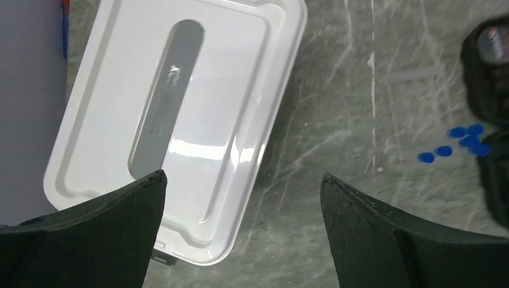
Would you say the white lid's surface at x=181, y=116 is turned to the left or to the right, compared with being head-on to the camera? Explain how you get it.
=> Normal (right, down, forward): (-0.09, -0.03, -1.00)
Result: to the left
